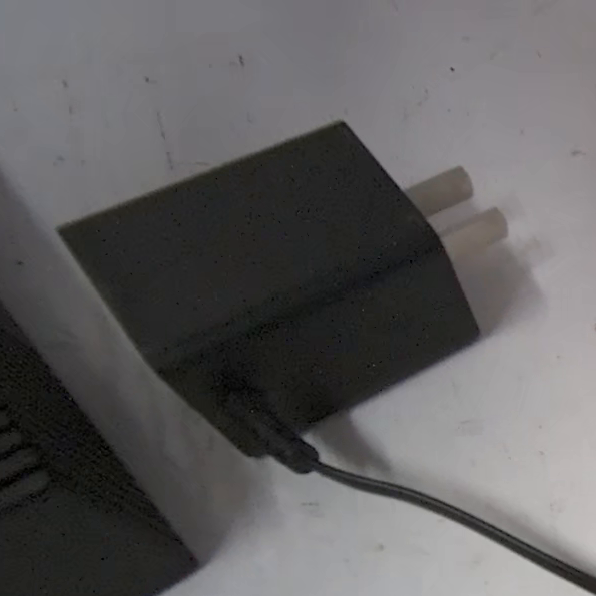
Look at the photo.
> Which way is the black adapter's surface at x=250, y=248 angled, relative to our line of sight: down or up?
Up.
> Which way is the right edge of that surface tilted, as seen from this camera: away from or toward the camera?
Toward.
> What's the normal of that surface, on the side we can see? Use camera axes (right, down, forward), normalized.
x=-0.39, y=-0.64, z=-0.67
